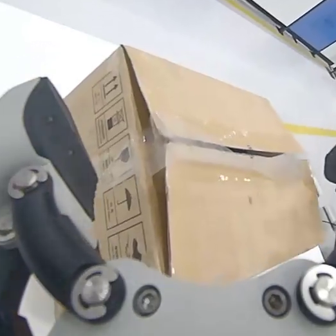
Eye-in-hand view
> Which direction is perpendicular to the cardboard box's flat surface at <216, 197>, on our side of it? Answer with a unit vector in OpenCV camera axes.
[0.65, -0.30, -0.70]
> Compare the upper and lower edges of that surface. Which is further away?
the upper edge
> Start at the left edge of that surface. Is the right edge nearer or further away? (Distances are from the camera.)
further away
